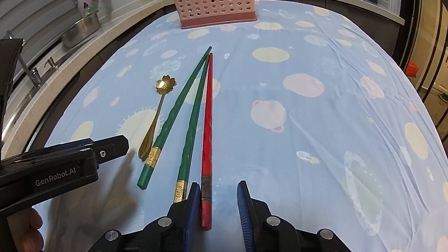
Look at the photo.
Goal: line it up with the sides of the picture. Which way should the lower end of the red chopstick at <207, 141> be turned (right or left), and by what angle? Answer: turn it right by 2°
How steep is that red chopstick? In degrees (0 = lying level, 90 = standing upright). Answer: 1°
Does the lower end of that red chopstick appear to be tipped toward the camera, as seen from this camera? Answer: yep
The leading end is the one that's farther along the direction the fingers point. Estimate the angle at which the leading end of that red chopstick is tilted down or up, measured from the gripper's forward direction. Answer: up by 40°
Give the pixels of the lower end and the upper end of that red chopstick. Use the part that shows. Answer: <206, 230> and <211, 52>
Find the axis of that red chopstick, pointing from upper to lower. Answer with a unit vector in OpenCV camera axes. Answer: [0.03, 0.75, -0.66]
